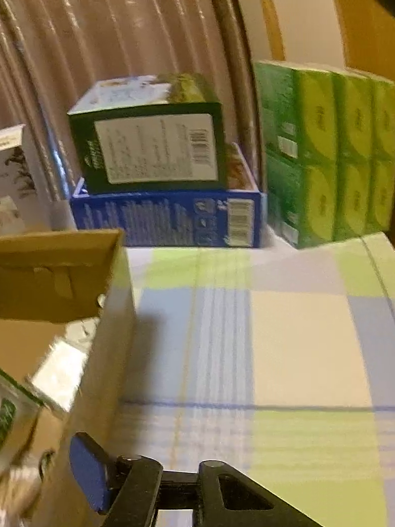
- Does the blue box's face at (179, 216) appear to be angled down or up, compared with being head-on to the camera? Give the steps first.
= Normal (right, down, forward): x=0.02, y=0.57, z=-0.82
Result: down
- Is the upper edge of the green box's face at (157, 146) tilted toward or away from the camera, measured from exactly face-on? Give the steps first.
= Normal (right, down, forward): x=0.01, y=0.59, z=-0.81
Result: toward the camera
